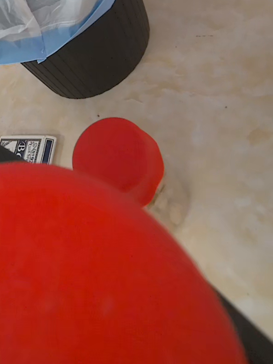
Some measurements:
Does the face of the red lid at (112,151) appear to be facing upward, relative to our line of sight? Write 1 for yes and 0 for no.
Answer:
1
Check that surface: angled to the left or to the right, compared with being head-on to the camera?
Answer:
left
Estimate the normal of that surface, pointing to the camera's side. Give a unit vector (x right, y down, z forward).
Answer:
(-0.23, -0.27, -0.93)
